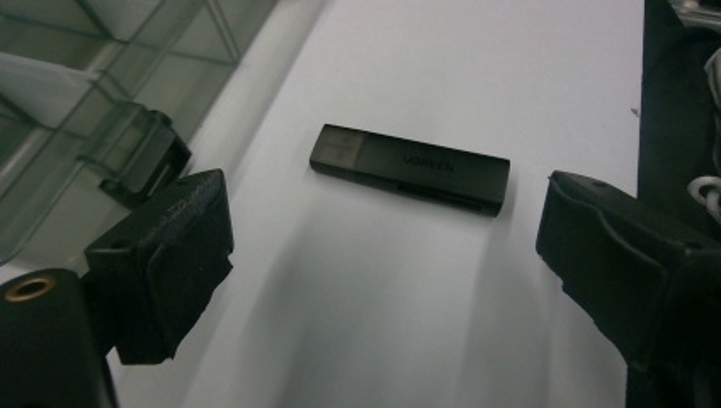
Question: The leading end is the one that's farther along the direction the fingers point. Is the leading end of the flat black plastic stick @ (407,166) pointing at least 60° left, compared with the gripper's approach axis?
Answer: Yes

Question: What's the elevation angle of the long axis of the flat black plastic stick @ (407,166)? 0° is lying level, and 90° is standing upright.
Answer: 1°

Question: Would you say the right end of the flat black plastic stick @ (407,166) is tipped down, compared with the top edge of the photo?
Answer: Yes

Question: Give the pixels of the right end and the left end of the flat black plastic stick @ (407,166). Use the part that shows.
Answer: (506,189) and (312,144)

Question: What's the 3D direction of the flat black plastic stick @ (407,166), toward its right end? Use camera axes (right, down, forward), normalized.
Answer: x=0.95, y=0.24, z=-0.21

